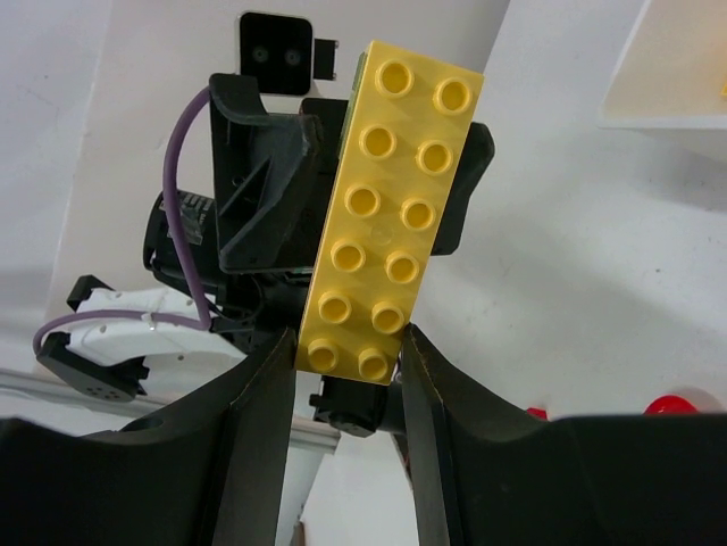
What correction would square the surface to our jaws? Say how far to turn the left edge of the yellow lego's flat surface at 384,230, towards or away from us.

turn it away from us by 2 degrees

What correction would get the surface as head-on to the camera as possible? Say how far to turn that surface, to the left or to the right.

turn it left by 4 degrees

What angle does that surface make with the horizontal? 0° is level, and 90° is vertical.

82 degrees

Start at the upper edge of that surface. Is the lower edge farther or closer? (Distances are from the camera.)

farther

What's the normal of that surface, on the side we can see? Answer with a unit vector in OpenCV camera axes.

x=0.03, y=0.26, z=-0.97

